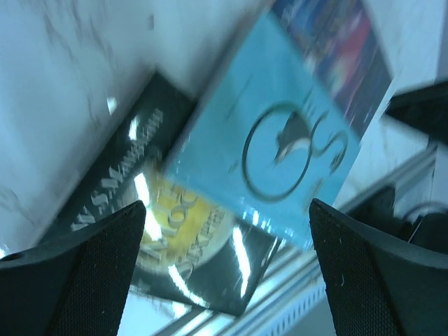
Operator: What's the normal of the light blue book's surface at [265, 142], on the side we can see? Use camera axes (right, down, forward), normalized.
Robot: x=0.57, y=0.22, z=-0.79
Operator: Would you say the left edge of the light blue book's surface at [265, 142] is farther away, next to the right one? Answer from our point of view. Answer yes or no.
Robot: no
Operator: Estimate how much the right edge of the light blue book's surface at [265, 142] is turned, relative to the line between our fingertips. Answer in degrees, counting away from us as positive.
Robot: 36
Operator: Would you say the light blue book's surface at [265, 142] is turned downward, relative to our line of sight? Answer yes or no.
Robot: yes
